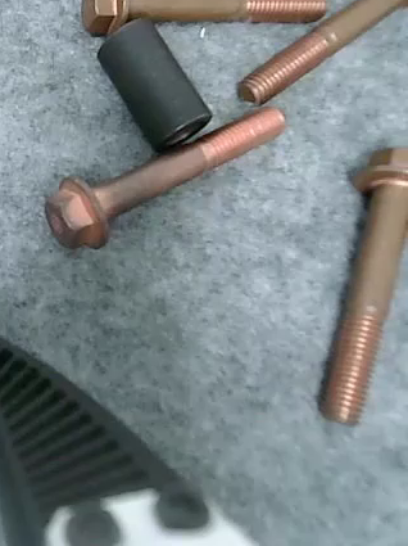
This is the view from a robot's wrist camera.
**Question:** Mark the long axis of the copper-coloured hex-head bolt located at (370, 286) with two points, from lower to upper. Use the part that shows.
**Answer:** (339, 422) and (402, 147)

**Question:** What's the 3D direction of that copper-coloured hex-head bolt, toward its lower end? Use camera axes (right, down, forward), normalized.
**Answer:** [-0.26, 0.94, -0.23]

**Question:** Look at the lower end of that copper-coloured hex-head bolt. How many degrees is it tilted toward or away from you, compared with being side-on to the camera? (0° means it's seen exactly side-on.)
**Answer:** 16 degrees toward me

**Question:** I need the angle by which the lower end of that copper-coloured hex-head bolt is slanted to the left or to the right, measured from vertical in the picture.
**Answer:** 13 degrees to the left

